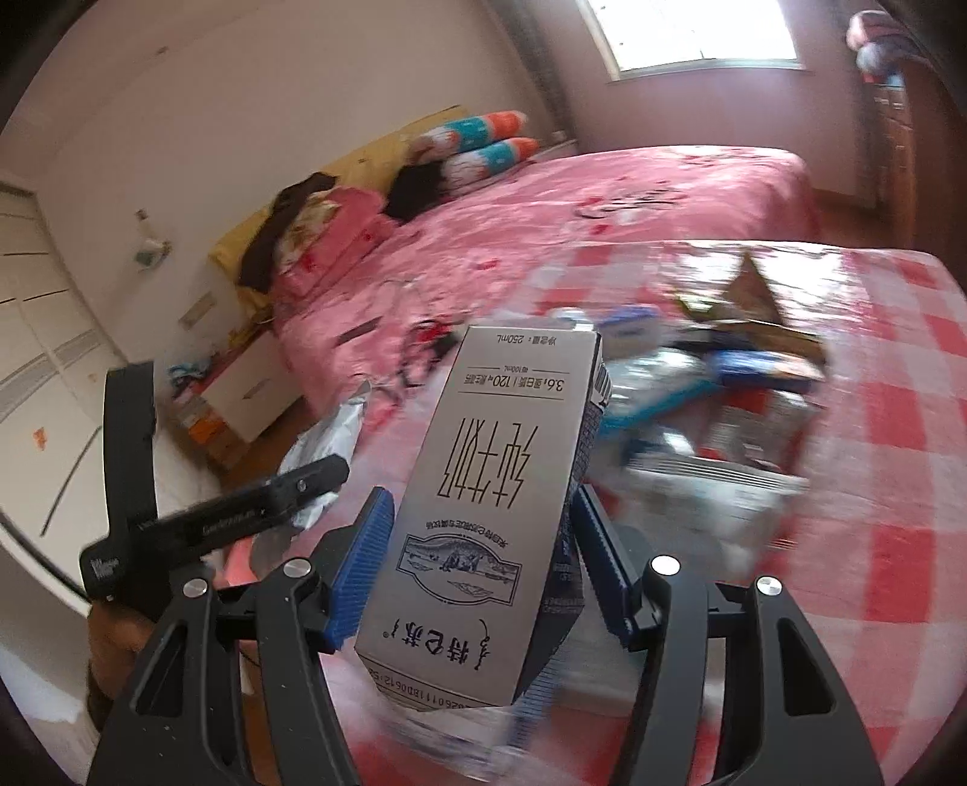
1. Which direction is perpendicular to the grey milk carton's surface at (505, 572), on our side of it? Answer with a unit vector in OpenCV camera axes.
[-0.29, -0.52, -0.80]
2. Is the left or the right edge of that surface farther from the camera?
Left.
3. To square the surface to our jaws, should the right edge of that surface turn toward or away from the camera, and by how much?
Turn it 17 deg away from the camera.
